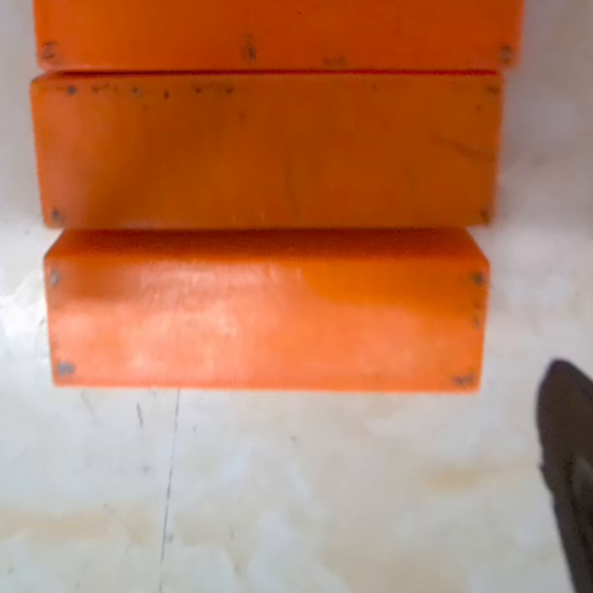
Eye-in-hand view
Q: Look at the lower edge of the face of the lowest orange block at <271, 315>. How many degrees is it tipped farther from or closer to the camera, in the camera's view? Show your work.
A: Normal (right, down, forward): x=0.06, y=0.47, z=-0.88
Result: 30 deg farther
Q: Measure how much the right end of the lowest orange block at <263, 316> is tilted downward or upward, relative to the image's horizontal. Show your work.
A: Ends: right <496, 321>; left <37, 310>
Result: 1 deg down
